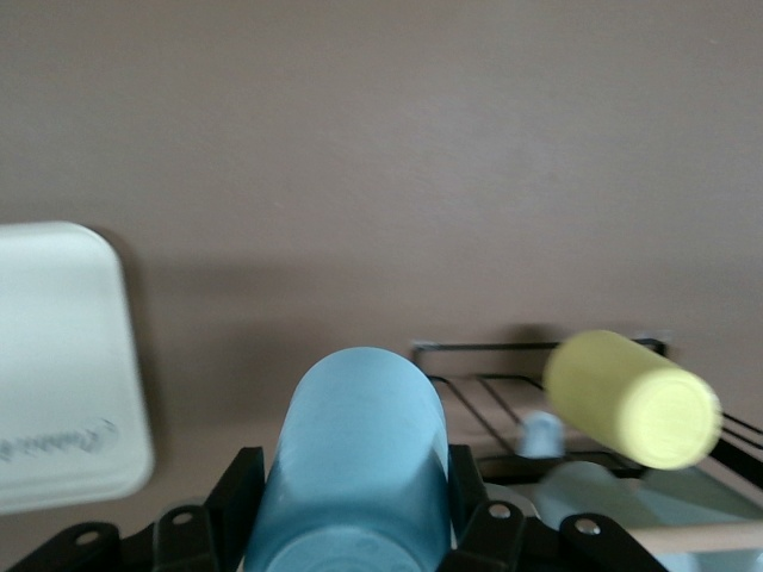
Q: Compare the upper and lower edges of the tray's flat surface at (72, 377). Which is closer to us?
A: Upper
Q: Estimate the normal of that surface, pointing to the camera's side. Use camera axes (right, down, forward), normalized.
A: [0.11, 0.16, -0.98]
